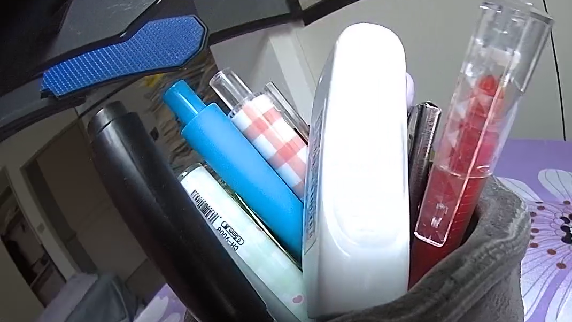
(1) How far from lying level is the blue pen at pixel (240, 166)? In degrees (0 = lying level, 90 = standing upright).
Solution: 77°
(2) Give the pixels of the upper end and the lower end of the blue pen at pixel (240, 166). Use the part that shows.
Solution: (172, 85) and (313, 249)
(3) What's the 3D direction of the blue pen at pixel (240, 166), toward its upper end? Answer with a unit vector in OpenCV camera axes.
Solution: [-0.62, -0.78, -0.10]
